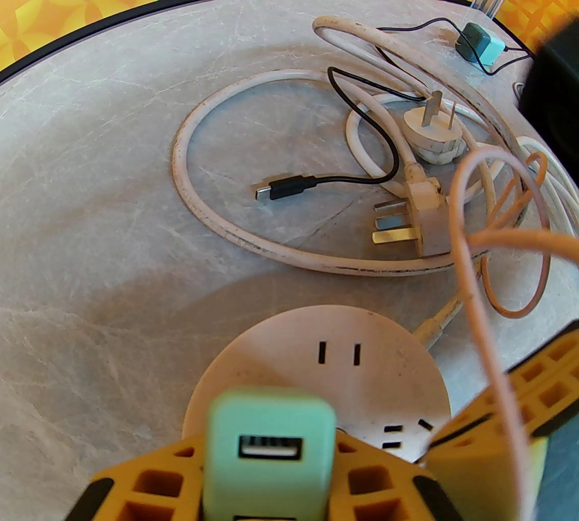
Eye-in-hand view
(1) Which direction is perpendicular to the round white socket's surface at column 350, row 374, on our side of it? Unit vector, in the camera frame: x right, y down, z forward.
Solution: x=0.15, y=-0.31, z=-0.94
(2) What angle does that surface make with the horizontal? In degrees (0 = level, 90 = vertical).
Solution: 2 deg.
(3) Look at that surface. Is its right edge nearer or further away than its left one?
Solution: Further away.
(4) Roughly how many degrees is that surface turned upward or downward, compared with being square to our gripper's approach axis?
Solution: 43 deg up.
